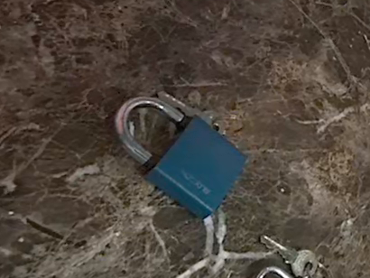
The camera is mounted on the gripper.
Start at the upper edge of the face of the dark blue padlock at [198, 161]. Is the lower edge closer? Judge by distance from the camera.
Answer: yes
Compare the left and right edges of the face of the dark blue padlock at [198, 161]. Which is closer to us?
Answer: left
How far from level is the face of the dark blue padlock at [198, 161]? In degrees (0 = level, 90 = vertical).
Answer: 2 deg
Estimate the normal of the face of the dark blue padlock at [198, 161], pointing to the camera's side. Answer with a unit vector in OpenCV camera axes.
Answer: (0.47, -0.38, -0.80)
